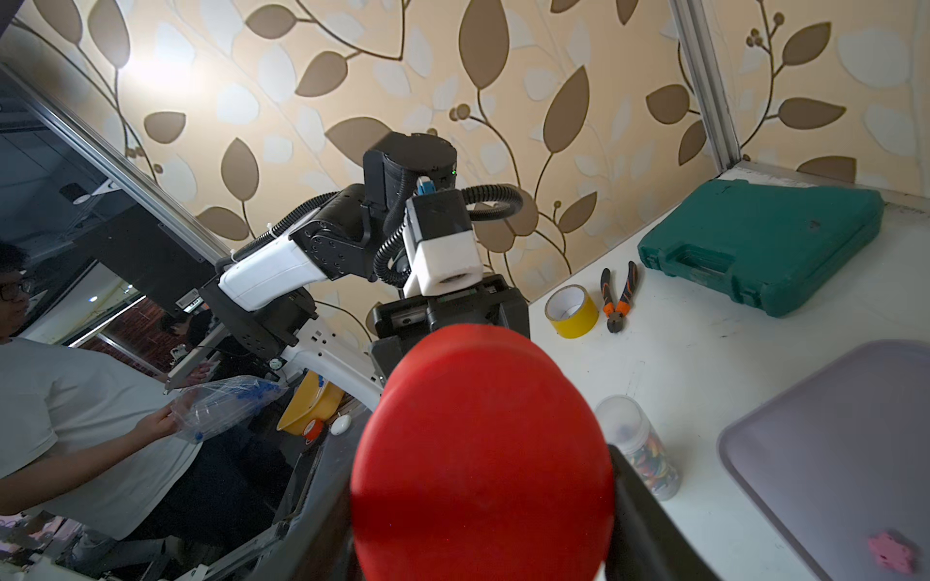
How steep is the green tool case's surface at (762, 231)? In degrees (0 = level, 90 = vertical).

2 degrees

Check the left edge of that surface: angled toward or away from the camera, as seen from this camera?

away

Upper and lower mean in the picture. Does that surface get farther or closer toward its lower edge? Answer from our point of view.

closer

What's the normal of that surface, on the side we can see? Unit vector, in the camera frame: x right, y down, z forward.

(-0.61, -0.66, -0.43)

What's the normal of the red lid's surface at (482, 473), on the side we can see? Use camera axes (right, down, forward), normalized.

(0.02, 0.00, -1.00)

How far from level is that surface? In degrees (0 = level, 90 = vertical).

67 degrees

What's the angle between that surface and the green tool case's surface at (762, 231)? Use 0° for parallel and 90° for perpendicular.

65 degrees

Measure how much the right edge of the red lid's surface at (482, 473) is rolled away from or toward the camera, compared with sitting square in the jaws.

3 degrees away

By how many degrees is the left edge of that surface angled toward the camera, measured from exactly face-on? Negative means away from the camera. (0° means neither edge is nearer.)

4

